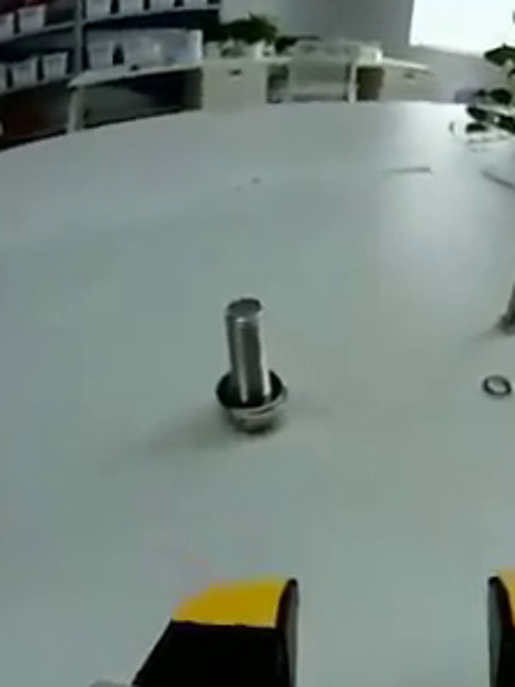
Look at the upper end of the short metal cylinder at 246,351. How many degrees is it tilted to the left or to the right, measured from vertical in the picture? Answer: To the left by 6°.
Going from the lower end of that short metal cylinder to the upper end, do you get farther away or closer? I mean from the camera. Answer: Closer.
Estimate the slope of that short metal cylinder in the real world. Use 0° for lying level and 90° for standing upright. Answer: 86°.
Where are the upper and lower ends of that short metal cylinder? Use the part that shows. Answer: 241,298 and 252,404
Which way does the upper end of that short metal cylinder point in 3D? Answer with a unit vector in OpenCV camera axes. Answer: x=-0.08, y=-0.84, z=-0.54
